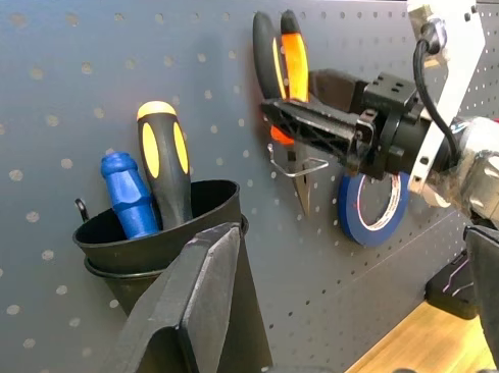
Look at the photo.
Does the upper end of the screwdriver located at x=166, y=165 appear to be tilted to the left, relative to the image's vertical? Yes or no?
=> Yes
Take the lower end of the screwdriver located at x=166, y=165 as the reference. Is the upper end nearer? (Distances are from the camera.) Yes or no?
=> No
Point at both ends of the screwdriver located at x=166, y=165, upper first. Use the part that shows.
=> x=153, y=101 and x=179, y=227
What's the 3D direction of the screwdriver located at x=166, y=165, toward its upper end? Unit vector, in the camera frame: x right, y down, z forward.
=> (-0.20, -0.97, 0.14)
